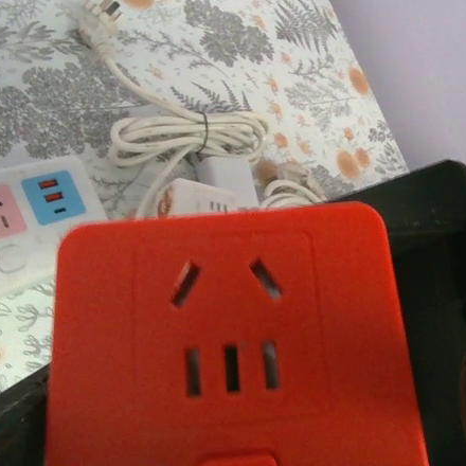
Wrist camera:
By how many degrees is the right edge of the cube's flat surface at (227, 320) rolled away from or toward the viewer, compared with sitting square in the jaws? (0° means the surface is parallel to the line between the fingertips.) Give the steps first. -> Normal (right, down, forward): (0.02, -0.27, -0.96)
Line between the fingertips: (1.00, -0.01, -0.10)
Result: 7° away
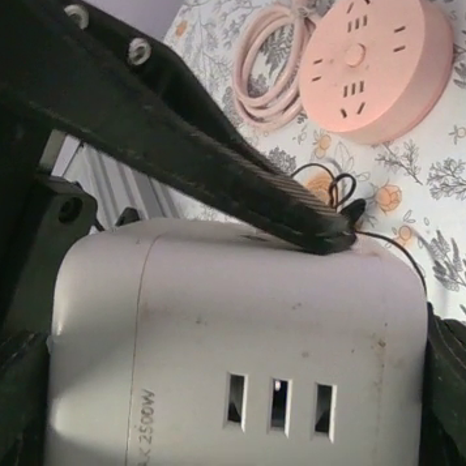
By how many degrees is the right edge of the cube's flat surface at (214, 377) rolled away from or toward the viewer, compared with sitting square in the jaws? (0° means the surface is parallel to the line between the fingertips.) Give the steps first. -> Normal (right, down, forward): (-0.10, 0.01, -0.99)
Line between the fingertips: (1.00, -0.01, -0.03)
Result: 4° toward
